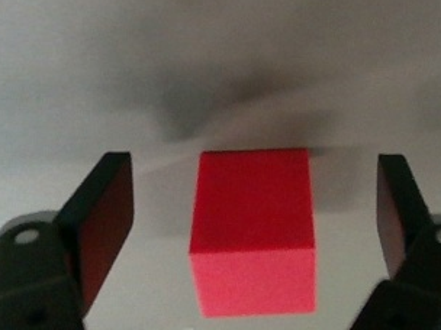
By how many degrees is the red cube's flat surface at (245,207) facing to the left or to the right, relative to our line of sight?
left by 3 degrees
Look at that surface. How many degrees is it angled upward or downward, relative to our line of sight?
up by 39 degrees
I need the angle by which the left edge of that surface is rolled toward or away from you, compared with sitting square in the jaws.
toward by 1 degree
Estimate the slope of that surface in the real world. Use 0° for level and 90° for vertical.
88 degrees
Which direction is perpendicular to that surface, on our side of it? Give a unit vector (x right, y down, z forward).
[-0.07, -0.67, -0.73]
